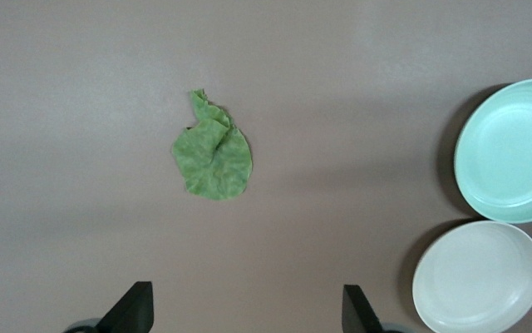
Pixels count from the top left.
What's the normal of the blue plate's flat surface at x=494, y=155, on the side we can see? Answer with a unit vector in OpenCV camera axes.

(0.04, 0.18, -0.98)

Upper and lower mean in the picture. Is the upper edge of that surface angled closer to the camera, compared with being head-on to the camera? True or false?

true

